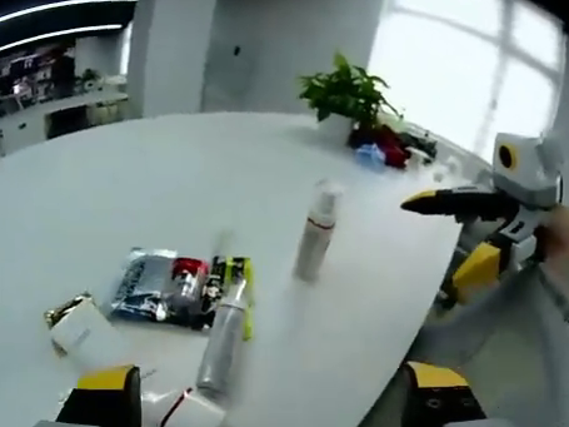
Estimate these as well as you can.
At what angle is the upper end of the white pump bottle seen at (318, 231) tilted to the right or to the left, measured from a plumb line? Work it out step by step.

Ends: upper (331, 182); lower (303, 280)
Axis, lower to upper (right, down, forward): (0.17, -0.87, -0.46)
Up: (0.20, -0.85, -0.48)
Result: 2 degrees to the left.

